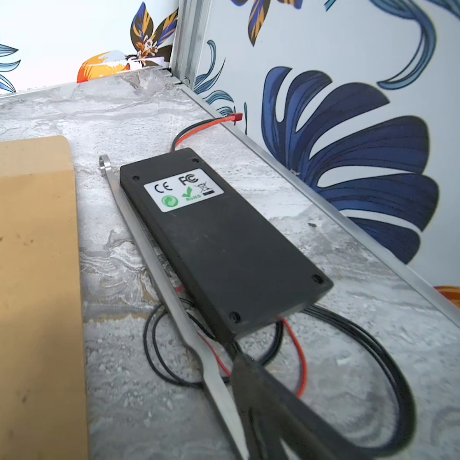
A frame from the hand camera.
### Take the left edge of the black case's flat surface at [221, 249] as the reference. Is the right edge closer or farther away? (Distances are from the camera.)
Farther away

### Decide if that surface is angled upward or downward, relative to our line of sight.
Upward

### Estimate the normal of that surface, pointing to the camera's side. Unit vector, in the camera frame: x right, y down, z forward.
x=0.31, y=-0.64, z=-0.70

